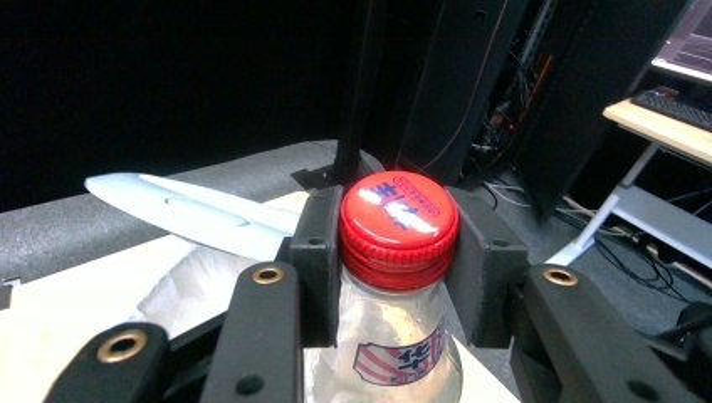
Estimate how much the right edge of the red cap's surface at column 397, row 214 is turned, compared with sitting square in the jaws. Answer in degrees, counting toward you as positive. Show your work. Normal (right, down, forward): (0.02, -0.79, -0.62)
Line between the fingertips: (1.00, 0.01, 0.01)
Result: -1
